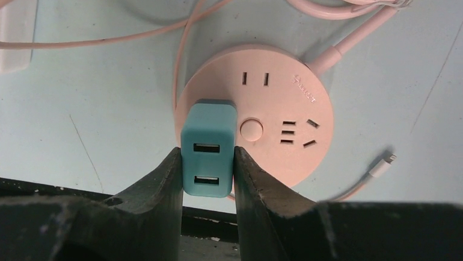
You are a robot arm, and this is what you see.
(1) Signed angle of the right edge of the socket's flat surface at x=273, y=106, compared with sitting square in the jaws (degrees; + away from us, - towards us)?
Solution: -6
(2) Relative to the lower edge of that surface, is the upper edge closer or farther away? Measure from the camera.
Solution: Closer.
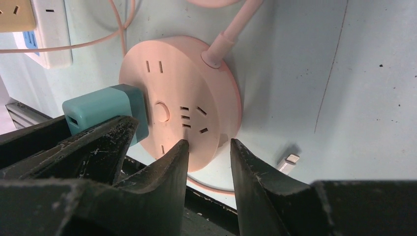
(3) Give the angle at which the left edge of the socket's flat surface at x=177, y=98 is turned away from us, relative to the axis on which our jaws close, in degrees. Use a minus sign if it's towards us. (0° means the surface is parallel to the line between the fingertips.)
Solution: 34
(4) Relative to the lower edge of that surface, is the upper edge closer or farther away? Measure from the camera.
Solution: Closer.
